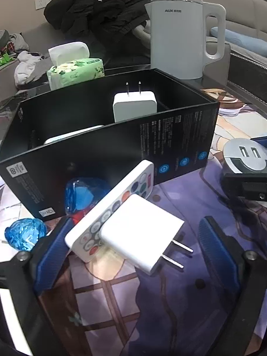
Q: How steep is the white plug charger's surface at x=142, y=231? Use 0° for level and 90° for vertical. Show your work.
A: Normal (right, down, forward): [-0.04, -0.63, -0.78]
Up: [-0.07, -0.67, -0.74]
Result: 4 degrees
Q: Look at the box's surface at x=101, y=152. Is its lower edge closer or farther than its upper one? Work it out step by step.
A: Normal (right, down, forward): [0.35, 0.68, -0.65]
Result: farther
